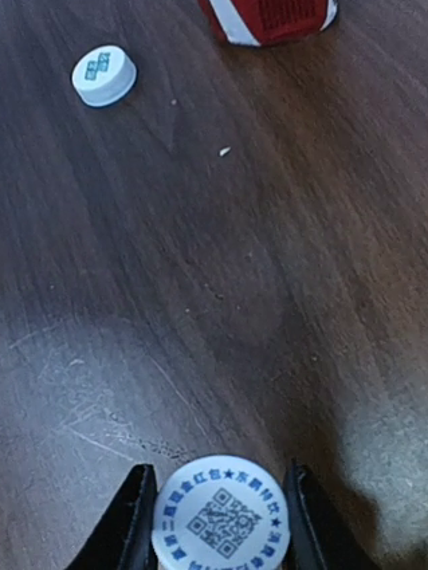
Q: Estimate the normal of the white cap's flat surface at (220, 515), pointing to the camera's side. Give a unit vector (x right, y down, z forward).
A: [-0.02, -0.51, -0.86]
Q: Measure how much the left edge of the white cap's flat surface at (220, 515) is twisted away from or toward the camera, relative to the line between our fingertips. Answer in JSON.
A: {"direction": "none", "degrees": 0}
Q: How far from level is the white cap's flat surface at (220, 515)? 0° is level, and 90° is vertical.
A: 19°
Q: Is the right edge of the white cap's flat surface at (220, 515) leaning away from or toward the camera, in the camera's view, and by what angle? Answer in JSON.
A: {"direction": "toward", "degrees": 1}
